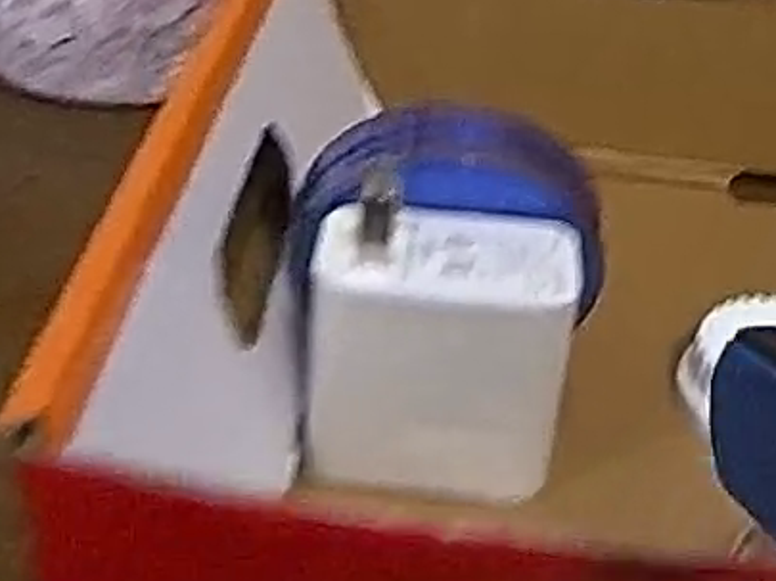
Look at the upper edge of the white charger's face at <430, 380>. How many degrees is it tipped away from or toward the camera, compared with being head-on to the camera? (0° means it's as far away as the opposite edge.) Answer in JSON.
{"direction": "toward", "degrees": 39}
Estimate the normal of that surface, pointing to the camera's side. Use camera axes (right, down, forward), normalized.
(-0.07, 0.58, -0.81)
